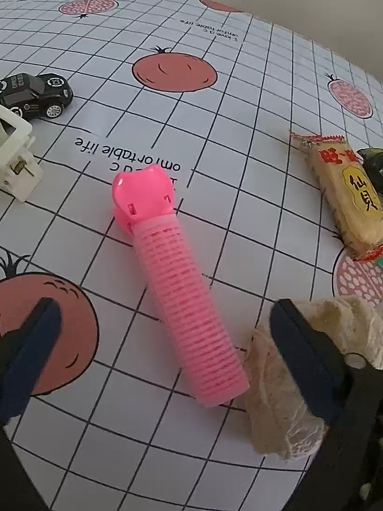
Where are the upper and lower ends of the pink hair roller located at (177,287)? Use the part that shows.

(129,169) and (227,402)

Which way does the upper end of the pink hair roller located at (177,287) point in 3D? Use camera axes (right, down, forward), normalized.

x=-0.40, y=-0.90, z=0.18

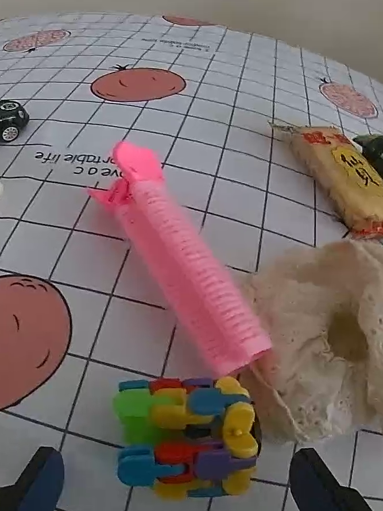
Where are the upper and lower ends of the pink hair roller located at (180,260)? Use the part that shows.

(108,148) and (248,376)

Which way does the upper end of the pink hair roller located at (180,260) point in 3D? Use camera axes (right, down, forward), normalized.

x=-0.48, y=-0.77, z=0.43

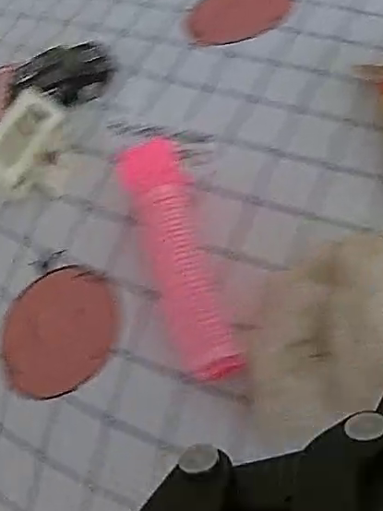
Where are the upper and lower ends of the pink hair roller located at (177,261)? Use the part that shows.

(150,140) and (216,379)

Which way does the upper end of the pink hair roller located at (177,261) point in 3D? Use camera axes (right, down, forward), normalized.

x=-0.25, y=-0.82, z=0.51

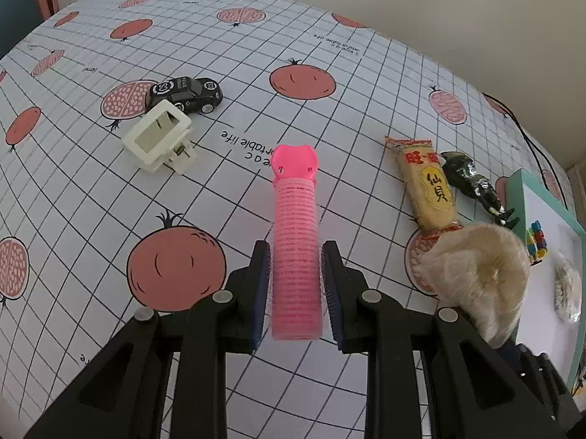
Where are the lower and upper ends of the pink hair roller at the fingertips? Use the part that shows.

(295,340) and (295,145)

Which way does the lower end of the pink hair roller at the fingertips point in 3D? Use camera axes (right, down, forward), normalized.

x=0.00, y=0.93, z=-0.37

